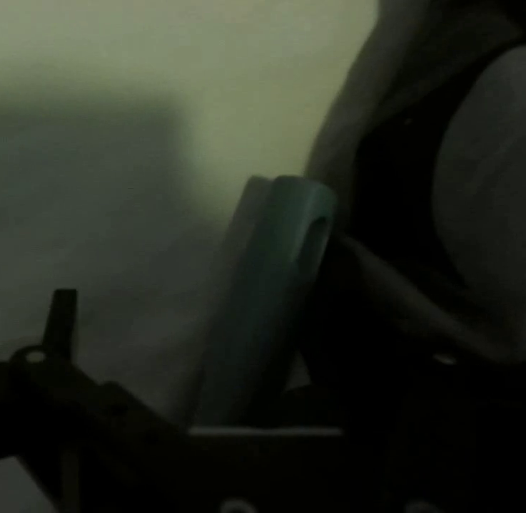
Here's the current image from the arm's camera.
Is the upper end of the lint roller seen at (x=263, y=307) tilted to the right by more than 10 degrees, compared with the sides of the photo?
Yes
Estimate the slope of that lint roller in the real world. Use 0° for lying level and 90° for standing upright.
6 degrees
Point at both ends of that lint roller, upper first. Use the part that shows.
(x=306, y=178) and (x=220, y=436)
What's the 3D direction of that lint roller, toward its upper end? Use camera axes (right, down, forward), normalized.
(0.30, -0.95, 0.05)
